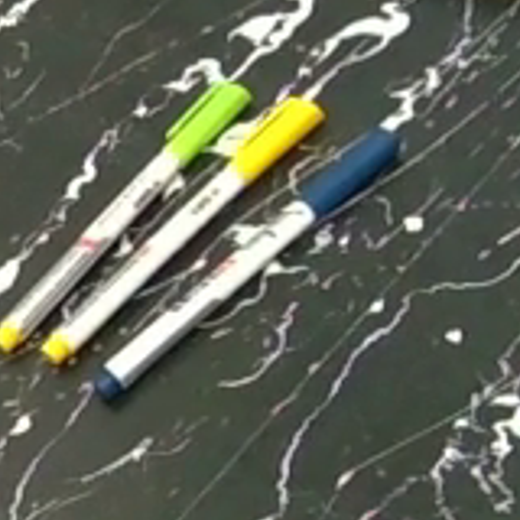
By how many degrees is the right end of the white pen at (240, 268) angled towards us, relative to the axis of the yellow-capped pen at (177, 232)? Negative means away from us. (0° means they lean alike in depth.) 1
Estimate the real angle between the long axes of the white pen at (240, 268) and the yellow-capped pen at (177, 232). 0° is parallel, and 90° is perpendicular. 4 degrees
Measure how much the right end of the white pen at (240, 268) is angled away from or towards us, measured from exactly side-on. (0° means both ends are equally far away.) away by 19 degrees
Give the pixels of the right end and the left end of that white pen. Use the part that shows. (395, 135) and (94, 393)
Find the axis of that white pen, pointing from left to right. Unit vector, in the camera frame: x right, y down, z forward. x=0.70, y=-0.63, z=0.32
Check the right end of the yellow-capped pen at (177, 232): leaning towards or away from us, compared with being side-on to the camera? away
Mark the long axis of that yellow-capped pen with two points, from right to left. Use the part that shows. (311, 100) and (49, 358)
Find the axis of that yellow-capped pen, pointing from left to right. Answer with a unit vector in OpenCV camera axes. x=0.65, y=-0.68, z=0.35
